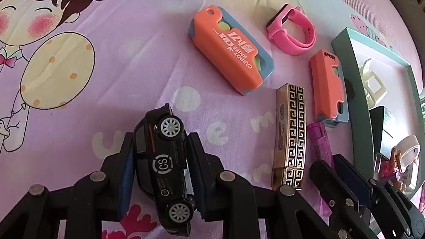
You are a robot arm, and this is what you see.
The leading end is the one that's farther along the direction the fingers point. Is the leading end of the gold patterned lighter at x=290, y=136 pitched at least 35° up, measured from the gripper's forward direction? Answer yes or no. yes
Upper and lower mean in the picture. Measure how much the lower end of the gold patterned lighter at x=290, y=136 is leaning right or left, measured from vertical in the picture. 2° left
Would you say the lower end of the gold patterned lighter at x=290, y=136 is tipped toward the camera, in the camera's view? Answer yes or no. yes
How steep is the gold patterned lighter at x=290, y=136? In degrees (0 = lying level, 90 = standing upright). 0°
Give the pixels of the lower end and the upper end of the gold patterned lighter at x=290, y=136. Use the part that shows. x=286, y=189 and x=289, y=83
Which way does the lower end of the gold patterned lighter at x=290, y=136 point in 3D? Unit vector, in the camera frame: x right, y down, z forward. (-0.10, 0.96, -0.25)
